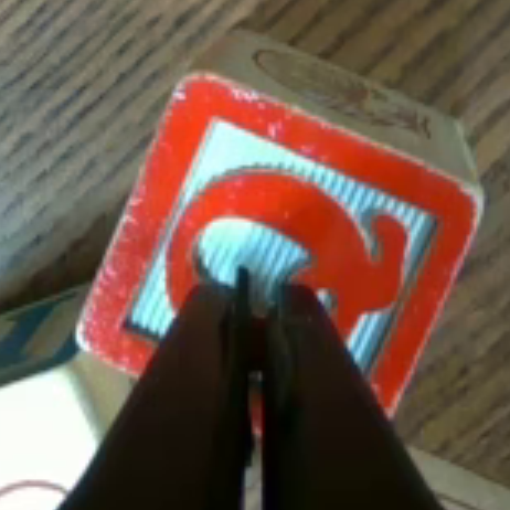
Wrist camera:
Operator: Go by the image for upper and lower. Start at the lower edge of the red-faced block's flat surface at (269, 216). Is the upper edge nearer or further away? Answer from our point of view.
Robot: Nearer.
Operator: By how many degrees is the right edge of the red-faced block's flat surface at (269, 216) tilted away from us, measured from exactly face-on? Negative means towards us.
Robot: -2
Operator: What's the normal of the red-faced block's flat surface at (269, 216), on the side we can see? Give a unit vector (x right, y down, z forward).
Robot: [-0.05, 0.30, -0.95]
